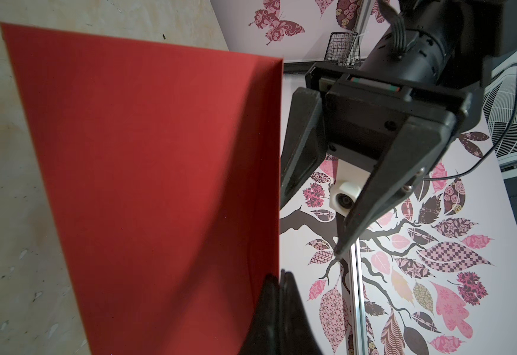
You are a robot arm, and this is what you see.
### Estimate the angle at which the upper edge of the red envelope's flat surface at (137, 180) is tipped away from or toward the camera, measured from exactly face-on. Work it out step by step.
Normal (right, down, forward): [0.13, 0.42, -0.90]
Result: Toward by 27 deg.

